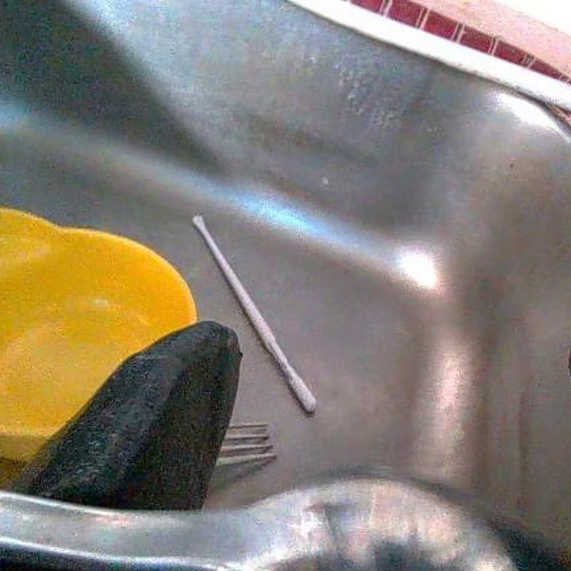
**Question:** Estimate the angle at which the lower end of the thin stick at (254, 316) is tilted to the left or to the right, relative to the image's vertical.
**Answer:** right by 31°

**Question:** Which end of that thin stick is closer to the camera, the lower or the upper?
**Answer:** lower

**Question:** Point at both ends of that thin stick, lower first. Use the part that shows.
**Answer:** (312, 412) and (194, 216)

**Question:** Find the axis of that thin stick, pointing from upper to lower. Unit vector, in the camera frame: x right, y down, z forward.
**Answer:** [0.47, 0.72, -0.51]

